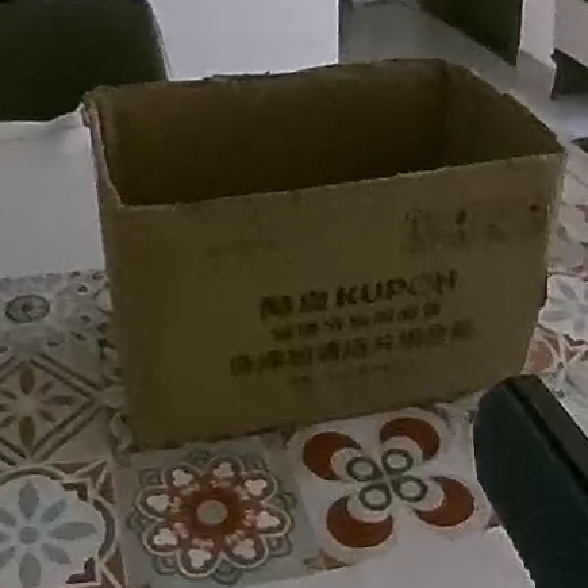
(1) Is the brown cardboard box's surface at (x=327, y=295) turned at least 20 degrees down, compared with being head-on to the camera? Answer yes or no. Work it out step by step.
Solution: Normal (right, down, forward): [0.25, 0.58, -0.78]
Result: yes
